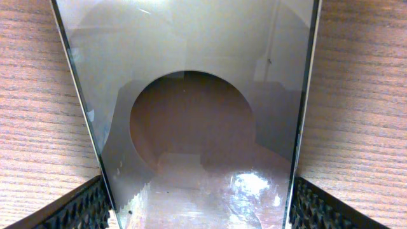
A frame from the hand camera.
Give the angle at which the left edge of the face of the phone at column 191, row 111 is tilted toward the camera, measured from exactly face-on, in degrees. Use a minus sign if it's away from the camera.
-5
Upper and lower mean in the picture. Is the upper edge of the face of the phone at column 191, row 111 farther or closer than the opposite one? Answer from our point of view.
Closer
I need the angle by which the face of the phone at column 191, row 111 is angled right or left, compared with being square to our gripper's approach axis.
1° left
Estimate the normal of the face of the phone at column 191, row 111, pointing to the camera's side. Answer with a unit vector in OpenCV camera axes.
x=-0.03, y=0.40, z=-0.92
